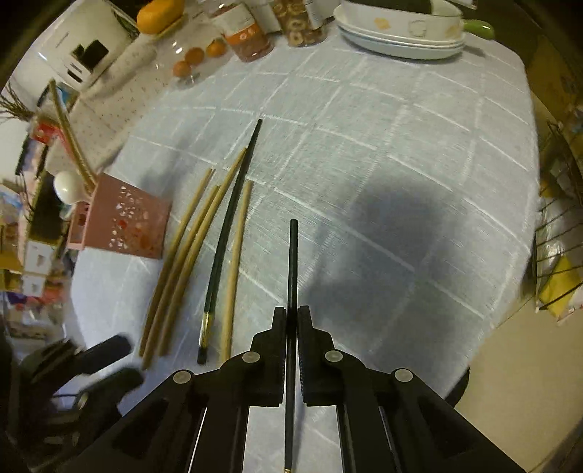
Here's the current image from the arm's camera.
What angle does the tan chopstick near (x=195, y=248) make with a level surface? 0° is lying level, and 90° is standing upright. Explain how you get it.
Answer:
Ends: upper (x=246, y=148); lower (x=160, y=355)
Axis, lower to upper (right, down, forward): (0.42, -0.90, 0.08)
Up: (-0.33, -0.23, -0.92)
Result: 0 deg
